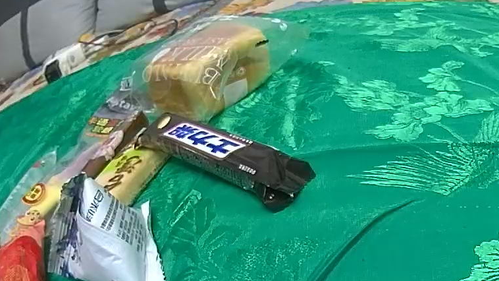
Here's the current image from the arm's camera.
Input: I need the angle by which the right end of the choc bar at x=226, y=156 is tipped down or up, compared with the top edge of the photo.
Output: 24 degrees down.
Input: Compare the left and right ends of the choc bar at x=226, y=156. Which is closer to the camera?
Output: Right.
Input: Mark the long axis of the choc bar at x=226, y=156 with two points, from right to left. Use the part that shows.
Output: x=307, y=192 and x=146, y=121
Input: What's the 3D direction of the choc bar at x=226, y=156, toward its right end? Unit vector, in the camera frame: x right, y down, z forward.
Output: x=0.77, y=0.33, z=-0.54
